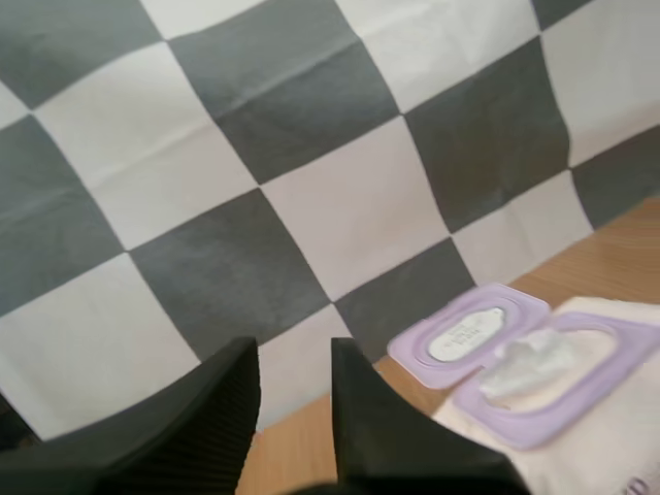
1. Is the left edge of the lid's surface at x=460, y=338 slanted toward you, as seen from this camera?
No.
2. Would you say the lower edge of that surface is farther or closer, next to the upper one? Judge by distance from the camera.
Closer.
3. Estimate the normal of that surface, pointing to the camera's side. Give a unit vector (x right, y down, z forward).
[-0.33, -0.87, -0.37]
